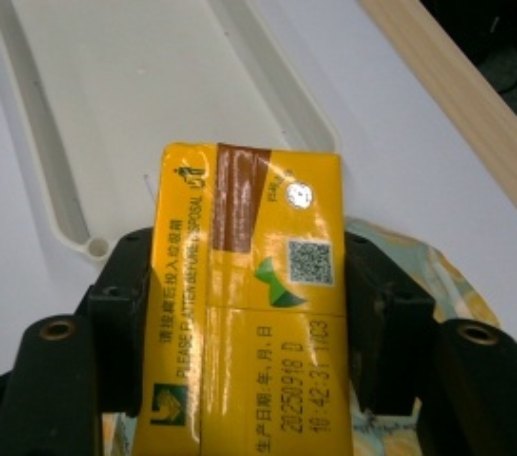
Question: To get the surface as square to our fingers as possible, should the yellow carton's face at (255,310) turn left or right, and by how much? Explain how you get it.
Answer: Normal (right, down, forward): x=0.13, y=-0.36, z=-0.93
Fingers: x=-0.14, y=-0.31, z=0.94
Result: turn it 1° right

